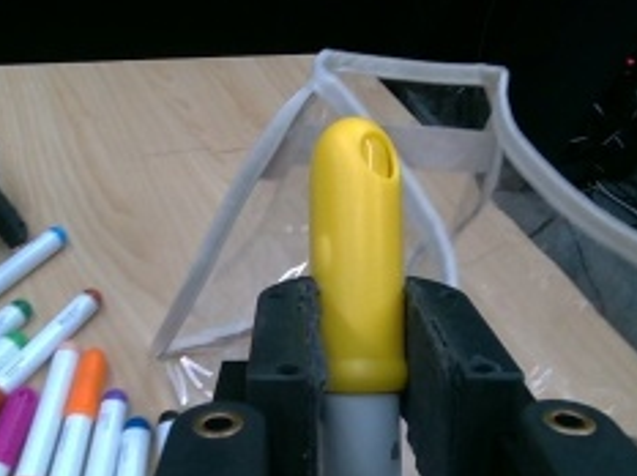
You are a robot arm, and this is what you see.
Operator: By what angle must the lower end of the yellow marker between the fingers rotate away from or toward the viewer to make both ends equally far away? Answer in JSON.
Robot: {"turn": "away", "degrees": 16}
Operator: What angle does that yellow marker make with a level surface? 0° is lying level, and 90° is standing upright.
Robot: 29°
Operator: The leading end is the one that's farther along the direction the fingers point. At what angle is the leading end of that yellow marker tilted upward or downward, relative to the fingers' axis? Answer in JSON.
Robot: {"direction": "up", "degrees": 60}
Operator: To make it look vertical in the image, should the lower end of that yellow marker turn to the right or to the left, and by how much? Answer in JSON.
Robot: {"turn": "left", "degrees": 3}
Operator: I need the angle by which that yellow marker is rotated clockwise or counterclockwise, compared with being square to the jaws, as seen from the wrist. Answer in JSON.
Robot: {"direction": "CCW", "degrees": 2}
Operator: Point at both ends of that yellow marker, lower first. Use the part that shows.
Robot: (366, 393) and (352, 118)
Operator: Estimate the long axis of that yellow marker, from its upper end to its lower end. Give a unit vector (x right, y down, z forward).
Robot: [0.03, 0.96, -0.29]
